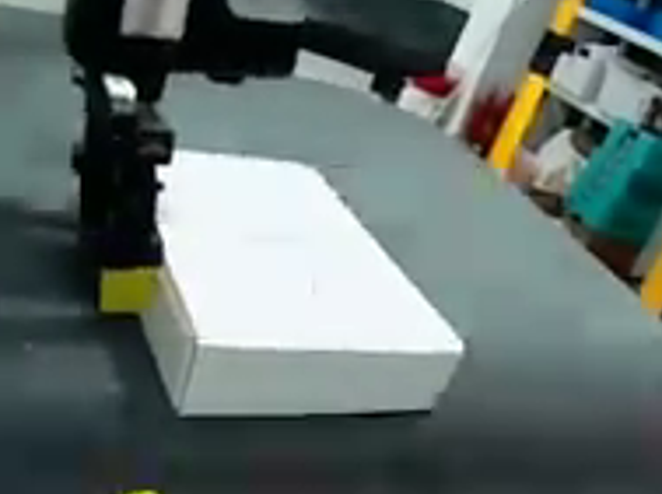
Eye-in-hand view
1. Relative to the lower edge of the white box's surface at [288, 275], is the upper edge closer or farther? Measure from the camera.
farther
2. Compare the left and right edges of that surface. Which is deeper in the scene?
right
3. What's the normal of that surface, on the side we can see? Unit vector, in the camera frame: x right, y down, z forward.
(0.34, -0.85, -0.41)
